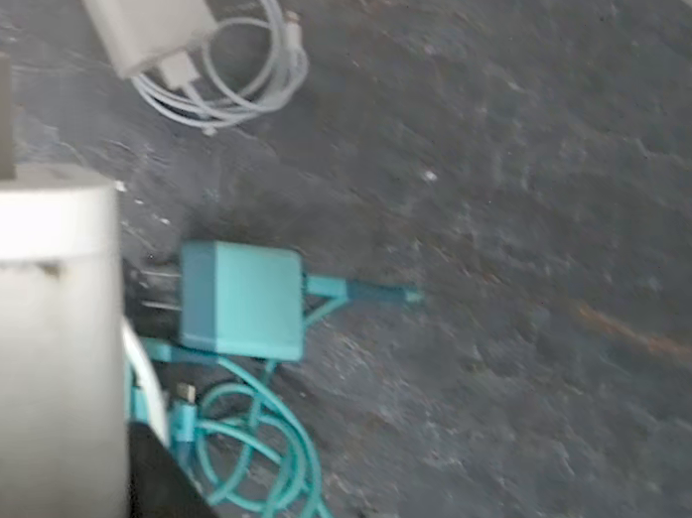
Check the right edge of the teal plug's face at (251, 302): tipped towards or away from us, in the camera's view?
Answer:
Away from us
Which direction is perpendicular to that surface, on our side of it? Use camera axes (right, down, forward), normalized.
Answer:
x=0.33, y=-0.03, z=-0.94
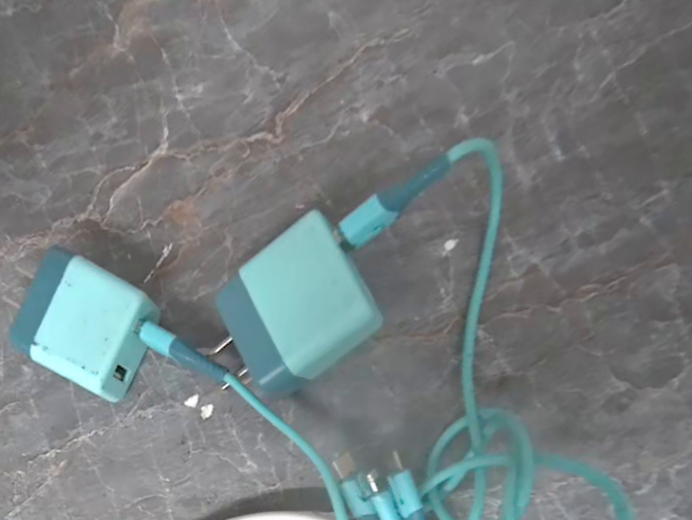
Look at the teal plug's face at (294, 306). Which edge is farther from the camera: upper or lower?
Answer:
The upper edge
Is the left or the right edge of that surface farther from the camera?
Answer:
The left edge
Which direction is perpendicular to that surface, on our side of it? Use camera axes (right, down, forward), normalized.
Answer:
x=-0.19, y=-0.21, z=-0.96
